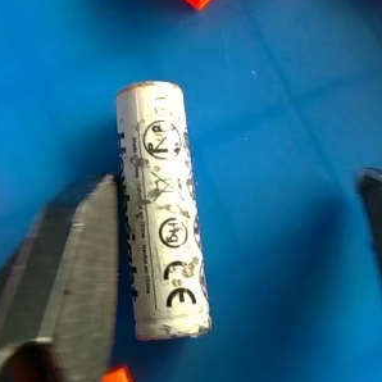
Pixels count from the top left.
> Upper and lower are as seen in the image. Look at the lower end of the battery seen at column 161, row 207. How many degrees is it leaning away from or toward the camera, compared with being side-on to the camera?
6 degrees toward the camera
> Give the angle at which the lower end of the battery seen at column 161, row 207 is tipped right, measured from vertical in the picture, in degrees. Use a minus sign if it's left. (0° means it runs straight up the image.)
6
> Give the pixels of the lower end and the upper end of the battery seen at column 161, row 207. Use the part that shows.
column 175, row 338 and column 148, row 81
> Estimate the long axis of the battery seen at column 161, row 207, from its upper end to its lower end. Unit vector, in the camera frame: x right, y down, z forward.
(0.12, 0.99, -0.12)
